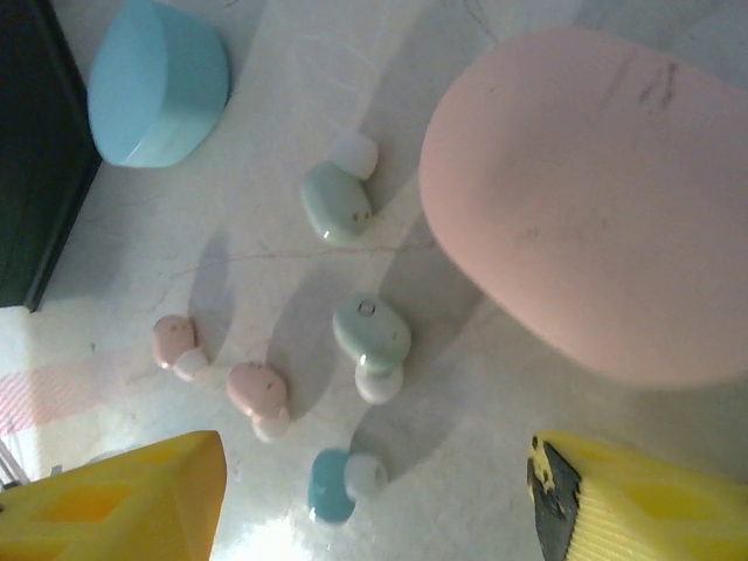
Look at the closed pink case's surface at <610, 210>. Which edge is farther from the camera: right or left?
Left
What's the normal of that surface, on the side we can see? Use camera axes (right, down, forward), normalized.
(-0.60, 0.16, -0.78)
